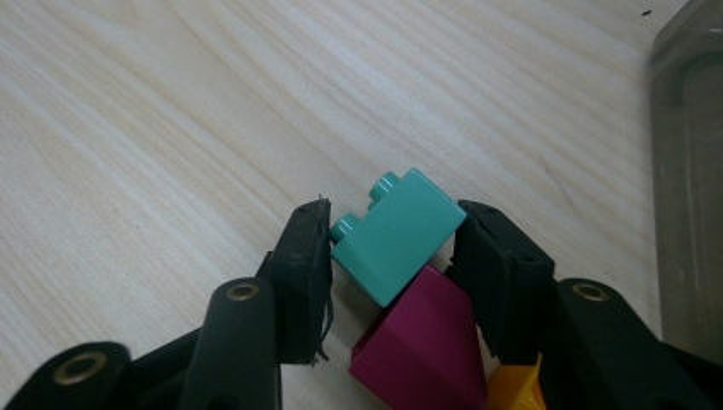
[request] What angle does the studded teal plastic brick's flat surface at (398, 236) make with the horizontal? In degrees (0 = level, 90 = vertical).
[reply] 4 deg
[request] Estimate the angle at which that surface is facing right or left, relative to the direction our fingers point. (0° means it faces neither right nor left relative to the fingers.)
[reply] left by 2 deg
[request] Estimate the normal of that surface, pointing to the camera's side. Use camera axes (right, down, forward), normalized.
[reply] (-0.02, -0.19, -0.98)
